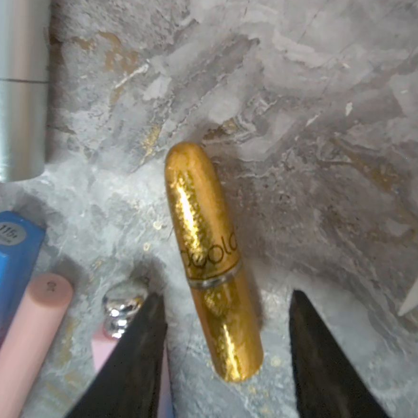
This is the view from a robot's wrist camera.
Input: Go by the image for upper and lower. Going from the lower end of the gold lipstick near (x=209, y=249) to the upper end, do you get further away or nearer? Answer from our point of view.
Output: Nearer
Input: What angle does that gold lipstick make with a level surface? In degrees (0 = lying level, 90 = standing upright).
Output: 1°
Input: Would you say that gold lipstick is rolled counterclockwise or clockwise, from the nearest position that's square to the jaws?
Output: CCW
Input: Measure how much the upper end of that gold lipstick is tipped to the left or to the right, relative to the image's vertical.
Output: Left by 15°
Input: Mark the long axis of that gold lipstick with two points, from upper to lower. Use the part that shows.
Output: (x=180, y=142) and (x=245, y=380)
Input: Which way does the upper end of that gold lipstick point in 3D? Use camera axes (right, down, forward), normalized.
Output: x=-0.28, y=-0.92, z=-0.27
